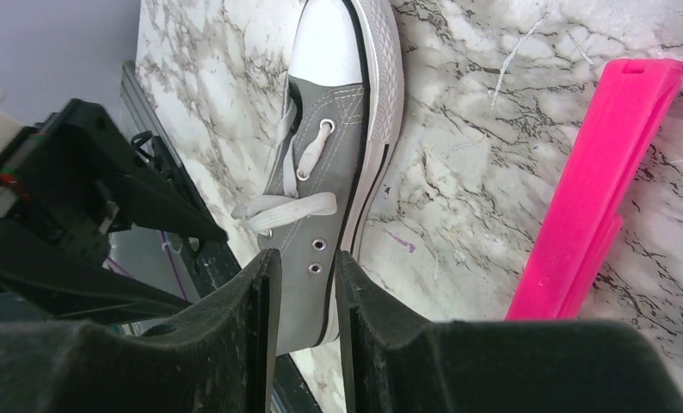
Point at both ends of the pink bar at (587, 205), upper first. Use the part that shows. (647, 58) and (534, 332)
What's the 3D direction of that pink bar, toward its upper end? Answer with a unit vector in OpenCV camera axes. (0.16, -0.93, -0.33)
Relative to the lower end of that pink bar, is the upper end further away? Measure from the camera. no
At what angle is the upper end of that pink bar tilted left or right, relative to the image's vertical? 22 degrees right
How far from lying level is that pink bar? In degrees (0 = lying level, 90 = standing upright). 1 degree
